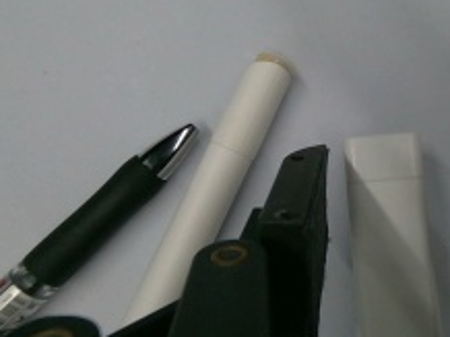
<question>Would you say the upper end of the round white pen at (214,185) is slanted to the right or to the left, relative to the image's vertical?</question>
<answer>To the right.</answer>
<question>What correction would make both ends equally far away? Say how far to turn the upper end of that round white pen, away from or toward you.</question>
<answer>0 degrees.</answer>
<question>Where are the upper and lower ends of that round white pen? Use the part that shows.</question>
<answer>(282,59) and (137,328)</answer>
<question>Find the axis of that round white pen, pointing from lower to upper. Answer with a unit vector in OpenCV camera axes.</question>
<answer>(0.46, -0.89, 0.04)</answer>
